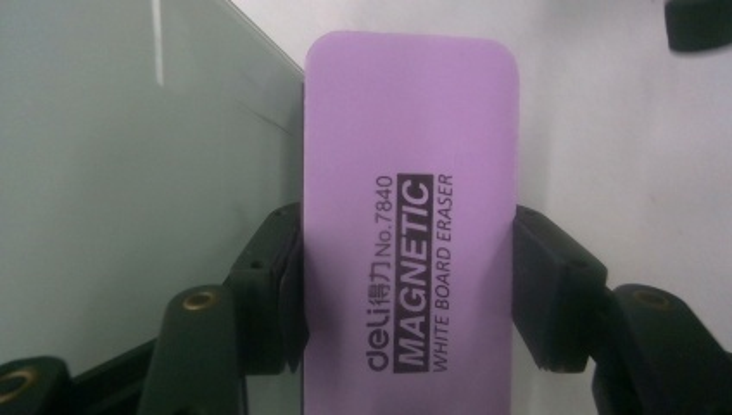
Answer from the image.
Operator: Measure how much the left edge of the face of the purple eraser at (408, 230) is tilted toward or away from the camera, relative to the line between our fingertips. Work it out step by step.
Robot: Normal (right, down, forward): [0.08, 0.04, -1.00]
Line between the fingertips: [1.00, 0.00, 0.00]
Result: Toward by 5 degrees
